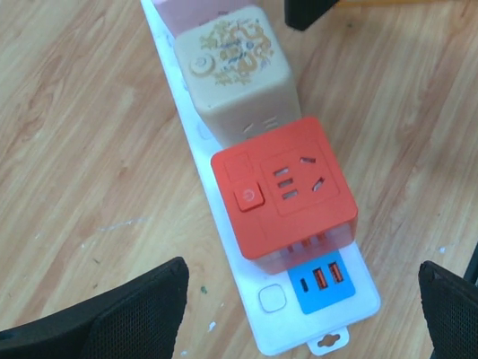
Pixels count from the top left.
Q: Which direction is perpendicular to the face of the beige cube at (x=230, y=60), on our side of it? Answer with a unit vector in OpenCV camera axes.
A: (-0.25, -0.32, -0.91)
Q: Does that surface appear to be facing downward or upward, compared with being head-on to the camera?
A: Up.
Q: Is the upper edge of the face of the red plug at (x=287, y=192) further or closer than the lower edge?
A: Further.
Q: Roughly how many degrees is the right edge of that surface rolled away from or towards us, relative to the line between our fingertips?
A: Towards by 5°.
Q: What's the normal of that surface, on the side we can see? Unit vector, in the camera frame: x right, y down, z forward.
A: (-0.24, -0.35, -0.91)
